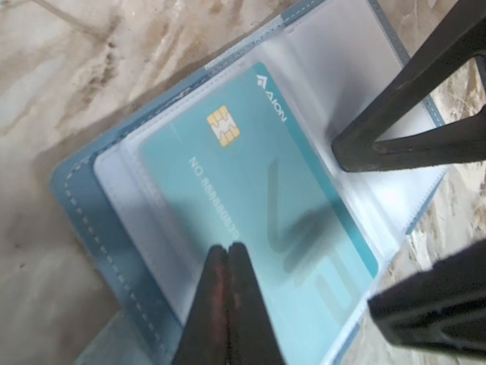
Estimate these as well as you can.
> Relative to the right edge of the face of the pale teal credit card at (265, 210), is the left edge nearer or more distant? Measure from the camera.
Nearer
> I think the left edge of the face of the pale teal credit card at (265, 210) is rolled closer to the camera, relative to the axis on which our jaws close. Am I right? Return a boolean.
True
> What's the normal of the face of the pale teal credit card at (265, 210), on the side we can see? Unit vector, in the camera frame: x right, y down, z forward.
x=0.50, y=0.01, z=-0.86
